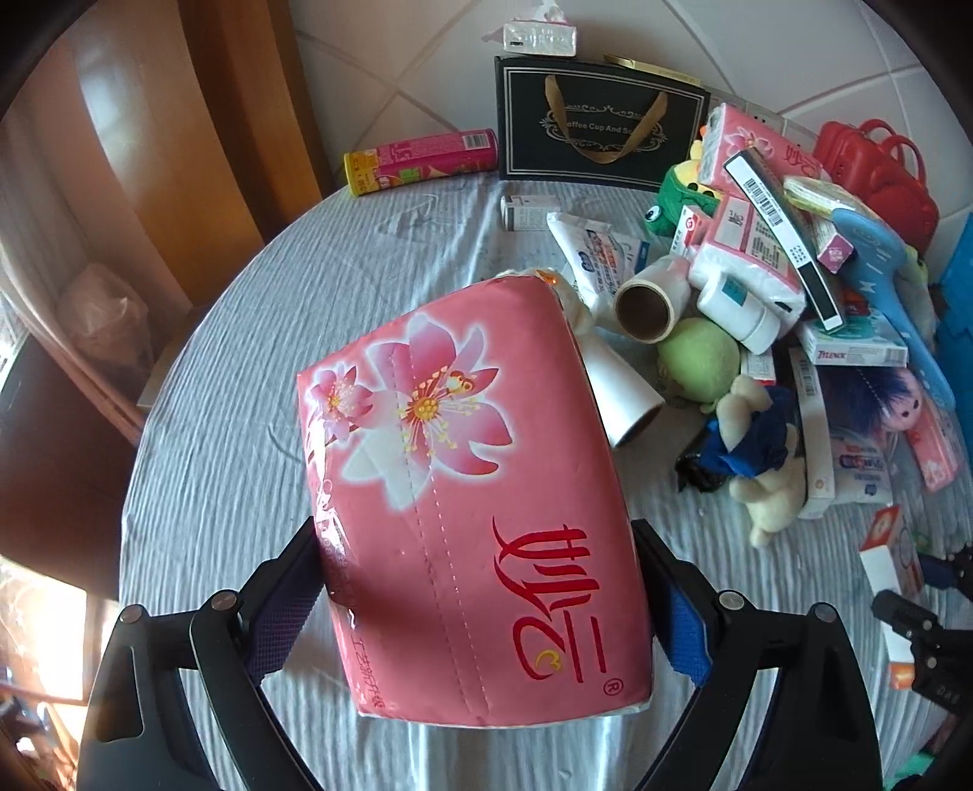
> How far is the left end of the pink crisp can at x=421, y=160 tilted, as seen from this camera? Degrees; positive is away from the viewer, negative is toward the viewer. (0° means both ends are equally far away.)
-4
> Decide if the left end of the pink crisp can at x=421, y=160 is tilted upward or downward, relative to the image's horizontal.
downward
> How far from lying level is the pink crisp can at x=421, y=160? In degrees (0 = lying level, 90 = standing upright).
1°
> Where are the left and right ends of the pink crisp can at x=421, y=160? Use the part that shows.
x=346, y=177 and x=498, y=150
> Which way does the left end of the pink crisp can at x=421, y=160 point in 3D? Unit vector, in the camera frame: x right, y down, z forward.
x=-0.97, y=0.22, z=-0.12
